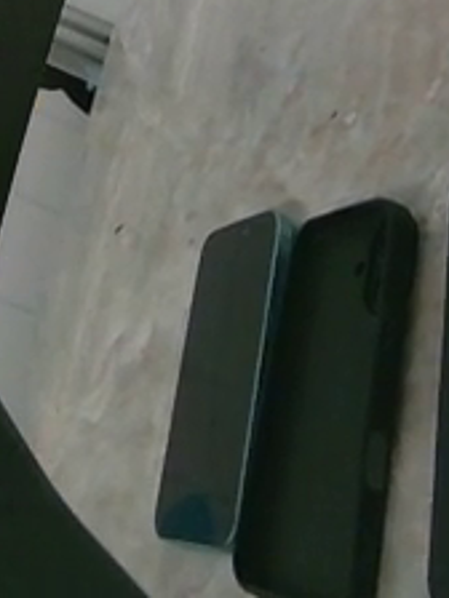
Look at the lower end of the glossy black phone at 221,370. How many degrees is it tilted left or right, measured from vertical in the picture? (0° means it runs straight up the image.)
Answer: Left by 10°
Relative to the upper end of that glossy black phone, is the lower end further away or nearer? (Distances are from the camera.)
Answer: Nearer
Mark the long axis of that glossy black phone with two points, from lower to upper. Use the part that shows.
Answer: 190,548 and 250,205
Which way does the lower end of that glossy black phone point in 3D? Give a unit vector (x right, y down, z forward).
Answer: x=-0.21, y=0.94, z=-0.26
